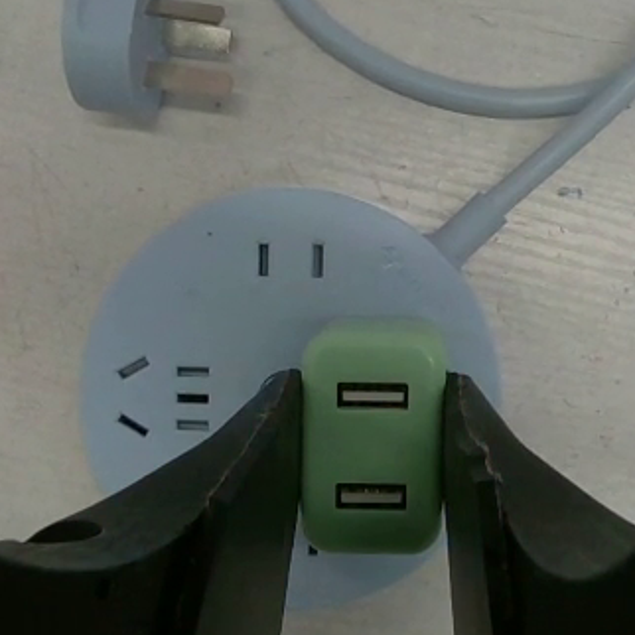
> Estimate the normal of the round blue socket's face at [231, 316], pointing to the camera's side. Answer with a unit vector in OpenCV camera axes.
[-0.13, 0.09, -0.99]
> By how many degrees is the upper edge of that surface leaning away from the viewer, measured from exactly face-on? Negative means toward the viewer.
-5
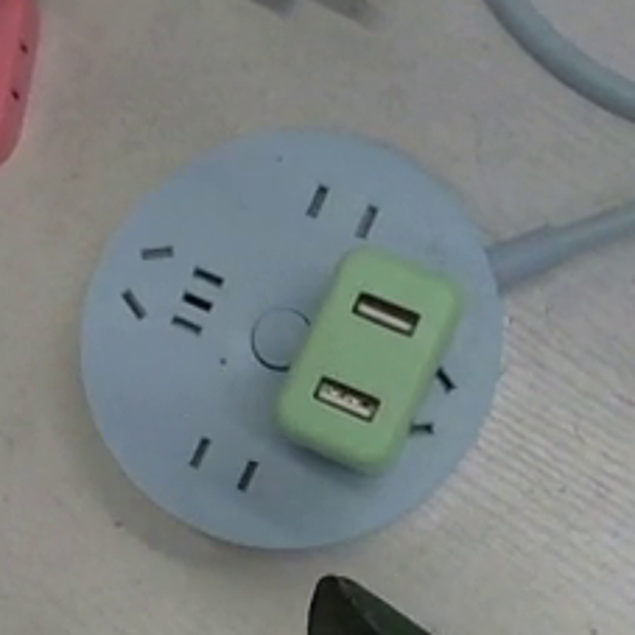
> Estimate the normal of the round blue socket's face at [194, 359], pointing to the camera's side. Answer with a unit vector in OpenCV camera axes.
[-0.06, -0.15, -0.99]
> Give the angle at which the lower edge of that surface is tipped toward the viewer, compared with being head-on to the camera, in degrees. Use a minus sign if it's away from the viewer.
7
